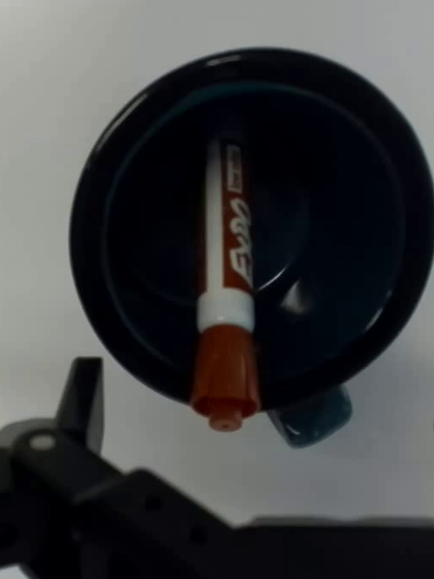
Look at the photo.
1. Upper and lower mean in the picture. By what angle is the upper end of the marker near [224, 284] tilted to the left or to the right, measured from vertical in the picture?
to the left by 2°
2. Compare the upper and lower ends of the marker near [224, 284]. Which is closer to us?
the lower end
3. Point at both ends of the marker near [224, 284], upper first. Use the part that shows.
[220, 134] and [228, 431]
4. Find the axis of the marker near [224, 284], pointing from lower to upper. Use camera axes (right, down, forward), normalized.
[-0.02, -0.84, 0.54]
